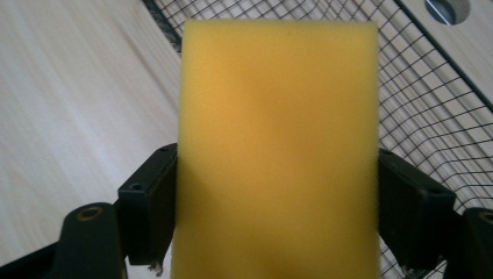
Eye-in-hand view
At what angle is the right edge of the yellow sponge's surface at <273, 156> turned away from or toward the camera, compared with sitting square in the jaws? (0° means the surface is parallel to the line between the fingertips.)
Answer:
0°
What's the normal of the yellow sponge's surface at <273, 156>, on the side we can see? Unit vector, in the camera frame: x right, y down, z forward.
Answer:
[0.01, -0.04, -1.00]
